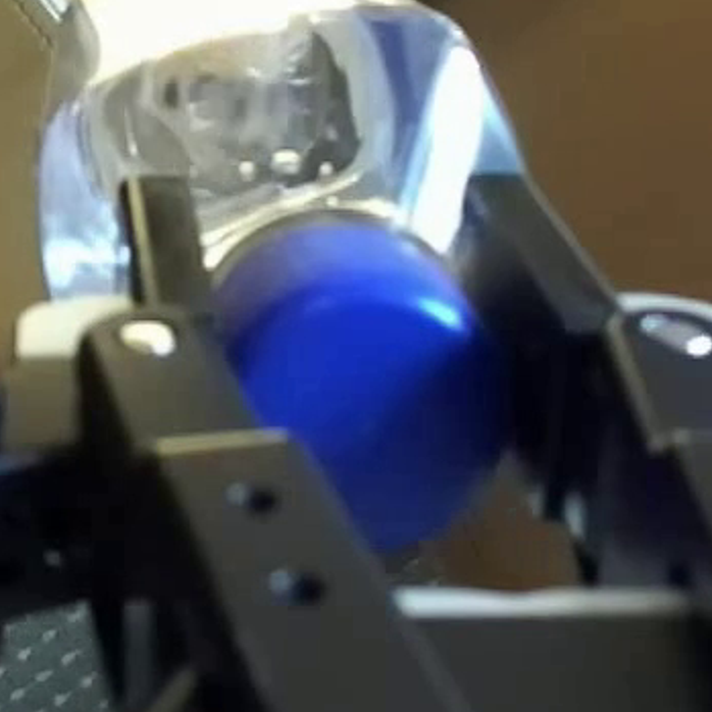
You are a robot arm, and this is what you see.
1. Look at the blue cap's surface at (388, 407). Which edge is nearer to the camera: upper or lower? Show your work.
Normal (right, down, forward): x=0.28, y=0.27, z=-0.92
Result: Upper
